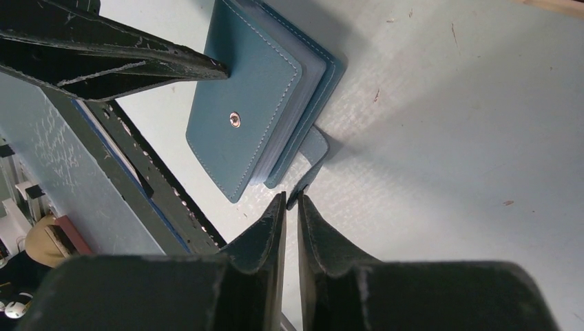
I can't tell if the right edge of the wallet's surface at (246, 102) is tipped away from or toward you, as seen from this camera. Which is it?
Toward me
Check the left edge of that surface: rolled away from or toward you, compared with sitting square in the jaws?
Away from me
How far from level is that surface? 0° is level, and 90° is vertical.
10°
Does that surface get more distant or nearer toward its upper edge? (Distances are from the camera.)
Nearer
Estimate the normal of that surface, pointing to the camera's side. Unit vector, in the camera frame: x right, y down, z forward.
x=-0.65, y=0.24, z=-0.72
